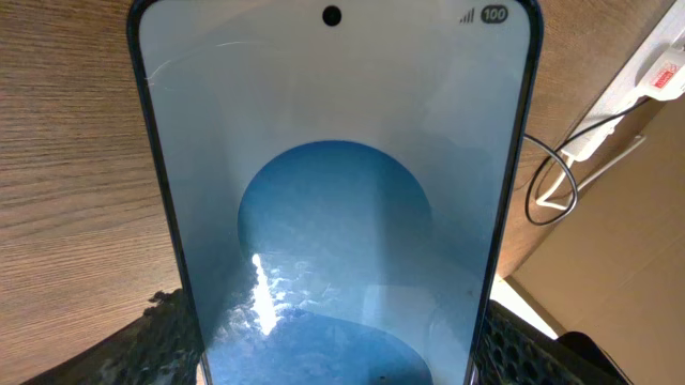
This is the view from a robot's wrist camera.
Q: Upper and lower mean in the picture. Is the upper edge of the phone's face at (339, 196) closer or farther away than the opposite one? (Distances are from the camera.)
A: Closer.
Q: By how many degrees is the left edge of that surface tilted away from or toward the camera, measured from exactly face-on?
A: 0 deg.
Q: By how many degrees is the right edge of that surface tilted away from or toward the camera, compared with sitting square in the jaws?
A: Away by 1 deg.
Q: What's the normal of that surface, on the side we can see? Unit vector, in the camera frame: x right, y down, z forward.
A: [0.01, 0.37, -0.93]
